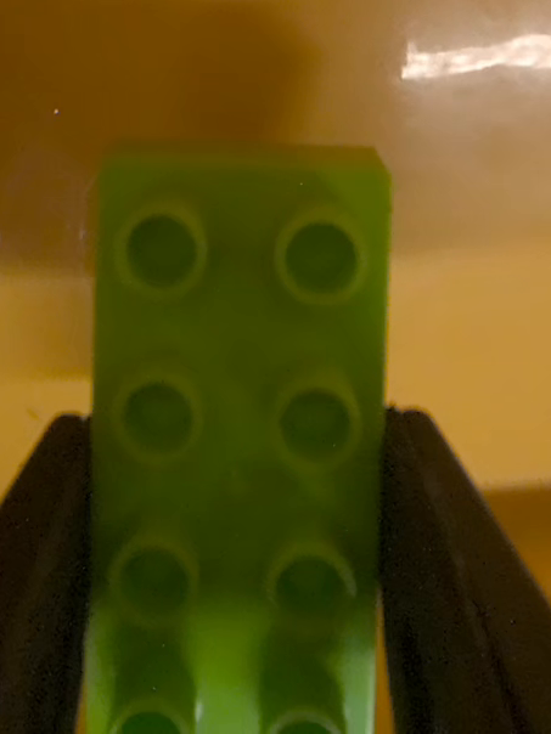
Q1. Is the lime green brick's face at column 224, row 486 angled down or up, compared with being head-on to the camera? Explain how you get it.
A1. Normal (right, down, forward): x=0.04, y=0.35, z=-0.94
Result: down

